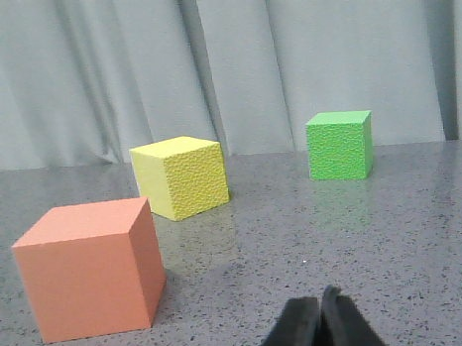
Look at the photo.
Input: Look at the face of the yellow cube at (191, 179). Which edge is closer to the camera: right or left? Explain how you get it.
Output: Normal (right, down, forward): (0.58, 0.15, -0.80)
Result: left
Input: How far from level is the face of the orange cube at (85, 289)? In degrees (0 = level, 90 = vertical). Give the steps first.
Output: Normal (right, down, forward): (0.00, 0.29, -0.96)
Up: (-0.14, -0.95, -0.27)
Result: 89 deg
